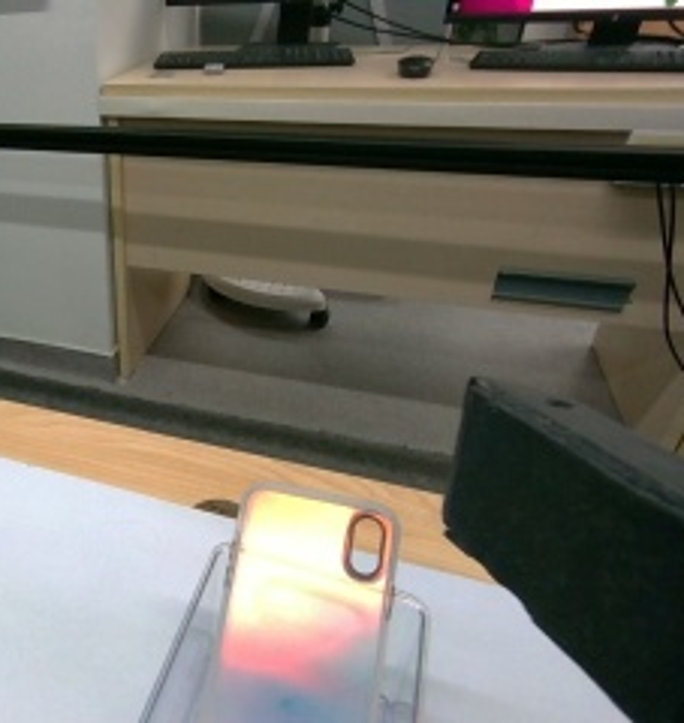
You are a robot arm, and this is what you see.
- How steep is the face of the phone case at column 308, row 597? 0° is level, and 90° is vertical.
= 40°
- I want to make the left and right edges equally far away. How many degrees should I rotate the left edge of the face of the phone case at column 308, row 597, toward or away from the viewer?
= turn it 5° away from the viewer
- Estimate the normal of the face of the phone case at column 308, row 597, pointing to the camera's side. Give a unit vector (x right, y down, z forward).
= [0.12, -0.37, -0.92]
